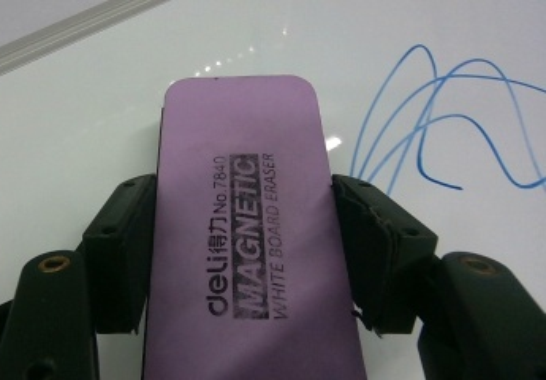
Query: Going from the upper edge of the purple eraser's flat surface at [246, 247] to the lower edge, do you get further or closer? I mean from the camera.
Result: closer
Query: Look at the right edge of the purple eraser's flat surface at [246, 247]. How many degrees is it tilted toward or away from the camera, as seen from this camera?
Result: away from the camera by 4°
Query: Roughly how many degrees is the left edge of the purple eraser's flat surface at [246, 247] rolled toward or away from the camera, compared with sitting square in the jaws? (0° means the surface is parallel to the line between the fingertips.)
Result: away from the camera by 1°
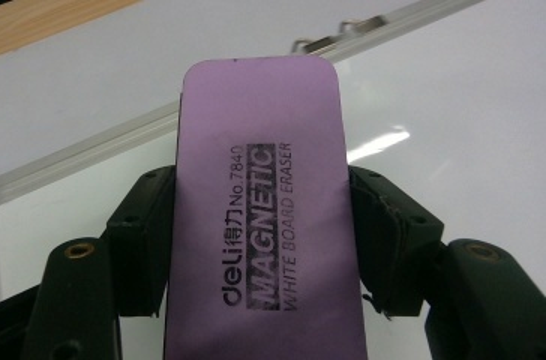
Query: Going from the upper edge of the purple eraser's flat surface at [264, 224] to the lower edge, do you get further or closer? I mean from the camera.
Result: closer
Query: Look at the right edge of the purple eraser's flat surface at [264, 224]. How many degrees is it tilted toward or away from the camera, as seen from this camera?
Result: away from the camera by 1°
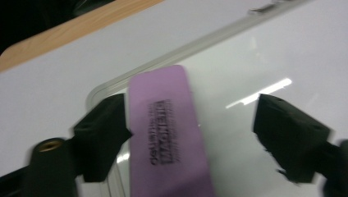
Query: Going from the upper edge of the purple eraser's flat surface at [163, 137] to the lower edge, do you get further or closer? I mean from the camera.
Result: closer
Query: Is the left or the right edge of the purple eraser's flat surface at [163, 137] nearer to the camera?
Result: the right edge
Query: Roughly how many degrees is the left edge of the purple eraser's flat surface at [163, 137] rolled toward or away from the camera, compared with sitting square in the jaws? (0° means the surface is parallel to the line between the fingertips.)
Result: away from the camera by 9°
